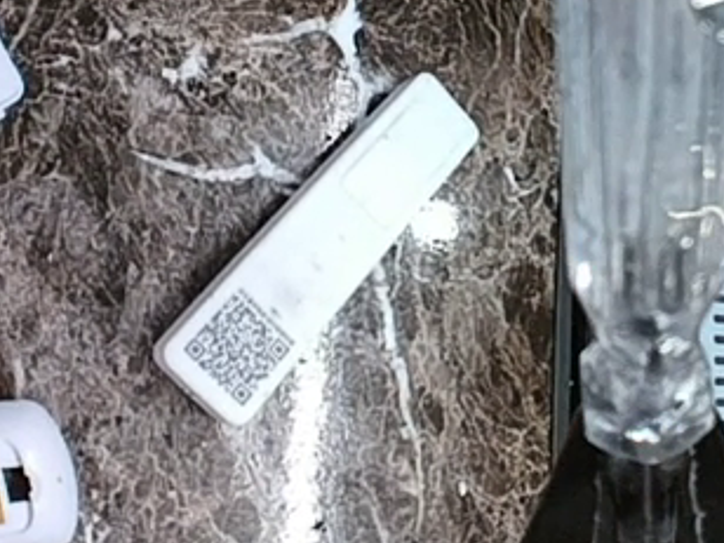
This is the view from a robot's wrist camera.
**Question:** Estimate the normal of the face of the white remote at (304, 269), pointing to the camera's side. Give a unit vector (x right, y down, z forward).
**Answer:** x=0.42, y=-0.11, z=-0.90

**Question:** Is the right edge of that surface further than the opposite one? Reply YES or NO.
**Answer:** YES

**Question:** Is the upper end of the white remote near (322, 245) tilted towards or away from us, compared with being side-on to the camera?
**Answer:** away

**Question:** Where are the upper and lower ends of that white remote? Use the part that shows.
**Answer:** (452, 93) and (194, 398)

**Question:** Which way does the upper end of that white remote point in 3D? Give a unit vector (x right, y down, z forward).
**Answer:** x=0.58, y=-0.73, z=0.37

